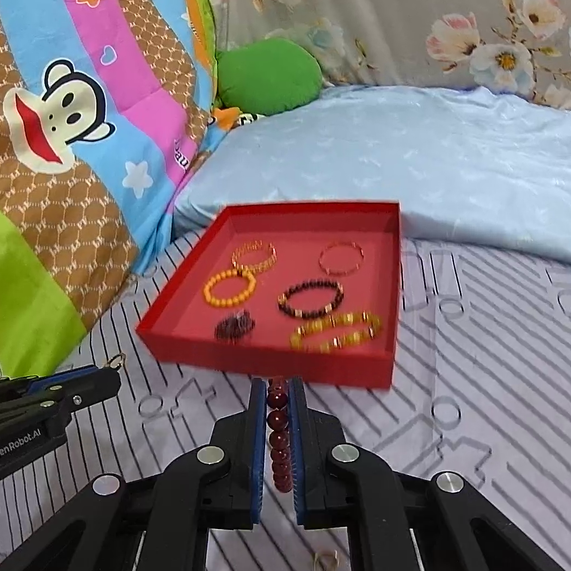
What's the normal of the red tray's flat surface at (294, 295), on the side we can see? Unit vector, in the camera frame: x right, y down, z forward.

(-0.18, -0.75, -0.64)

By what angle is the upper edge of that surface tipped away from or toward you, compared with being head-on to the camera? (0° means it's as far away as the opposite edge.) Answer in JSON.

{"direction": "away", "degrees": 48}

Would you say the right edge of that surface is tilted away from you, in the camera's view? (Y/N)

N

